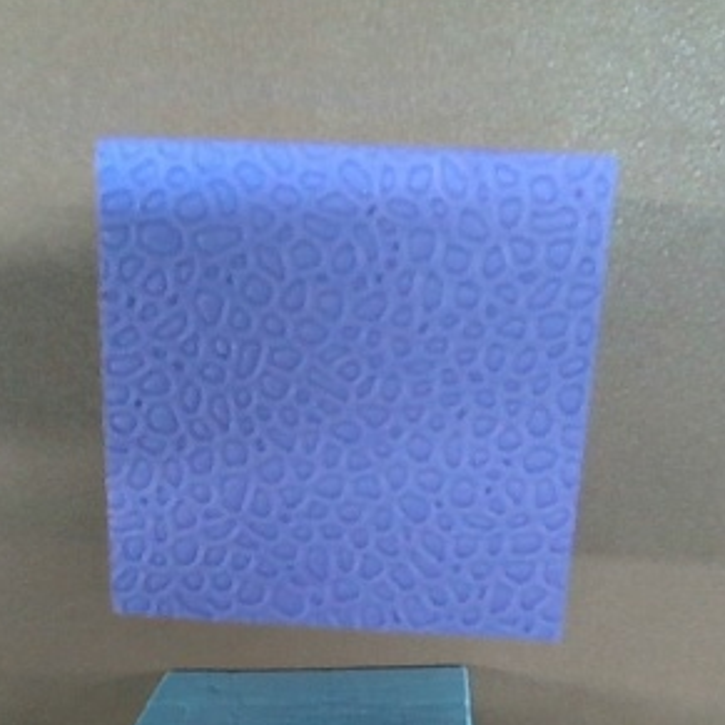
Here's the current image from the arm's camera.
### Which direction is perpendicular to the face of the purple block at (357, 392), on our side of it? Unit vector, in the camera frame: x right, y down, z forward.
(-0.07, 0.13, -0.99)

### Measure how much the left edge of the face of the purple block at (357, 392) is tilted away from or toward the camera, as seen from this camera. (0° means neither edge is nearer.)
away from the camera by 4°

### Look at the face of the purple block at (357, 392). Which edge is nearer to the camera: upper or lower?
the upper edge

